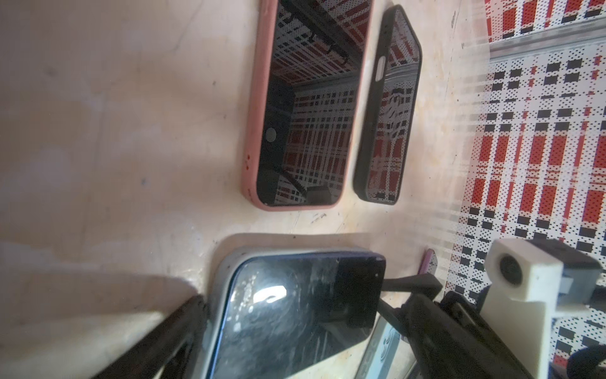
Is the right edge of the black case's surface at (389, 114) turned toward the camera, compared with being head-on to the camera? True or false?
False
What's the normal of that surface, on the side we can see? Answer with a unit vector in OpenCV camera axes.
(0.70, 0.14, -0.70)
